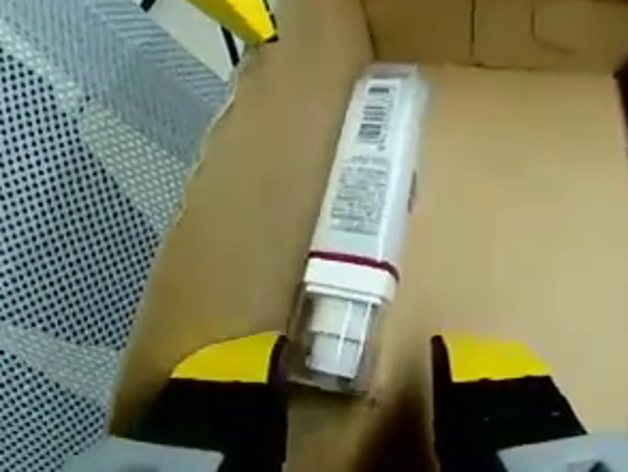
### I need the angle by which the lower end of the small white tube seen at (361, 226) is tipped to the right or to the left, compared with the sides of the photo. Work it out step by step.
Ends: lower (324, 388); upper (396, 63)
Result: to the left by 13°

